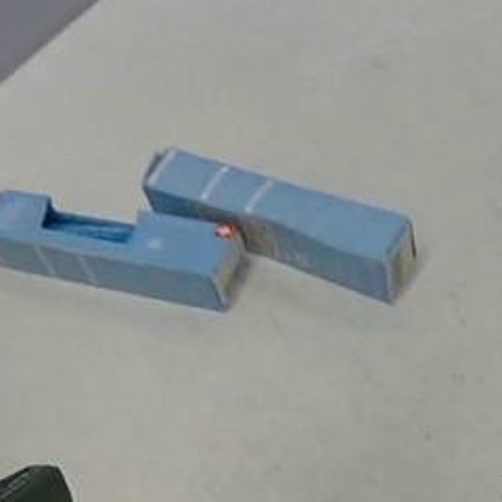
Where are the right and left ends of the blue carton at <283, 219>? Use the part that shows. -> <412, 272> and <149, 165>
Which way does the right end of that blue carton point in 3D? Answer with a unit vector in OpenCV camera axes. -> [0.82, 0.35, -0.45]
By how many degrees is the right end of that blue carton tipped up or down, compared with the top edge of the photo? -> Down by 22 degrees.
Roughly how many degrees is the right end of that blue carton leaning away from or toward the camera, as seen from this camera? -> Toward the camera by 26 degrees.
